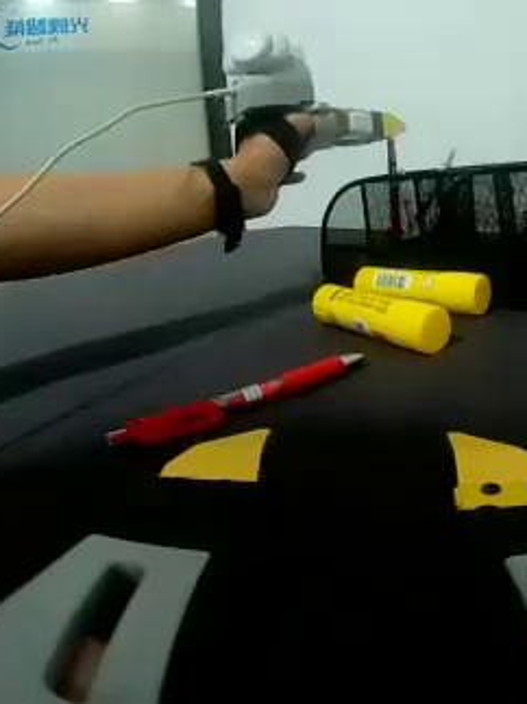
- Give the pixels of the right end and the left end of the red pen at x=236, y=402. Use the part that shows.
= x=362, y=355 and x=108, y=441
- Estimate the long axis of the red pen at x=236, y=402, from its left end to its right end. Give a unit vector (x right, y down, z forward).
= [0.90, -0.30, 0.32]
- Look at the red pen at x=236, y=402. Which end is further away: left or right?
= right
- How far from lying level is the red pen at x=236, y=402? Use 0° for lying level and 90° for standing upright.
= 0°
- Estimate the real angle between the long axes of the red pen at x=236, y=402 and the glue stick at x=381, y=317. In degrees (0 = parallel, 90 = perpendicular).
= 85°
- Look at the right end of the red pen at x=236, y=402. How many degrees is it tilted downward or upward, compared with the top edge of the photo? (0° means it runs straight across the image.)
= 19° up
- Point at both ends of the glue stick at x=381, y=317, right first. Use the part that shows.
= x=449, y=334 and x=313, y=299
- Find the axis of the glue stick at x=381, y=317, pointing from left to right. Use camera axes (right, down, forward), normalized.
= [0.48, 0.25, -0.84]
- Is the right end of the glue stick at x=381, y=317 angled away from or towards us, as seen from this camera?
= towards
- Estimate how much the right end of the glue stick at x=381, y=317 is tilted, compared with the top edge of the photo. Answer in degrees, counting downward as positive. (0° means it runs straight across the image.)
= 14
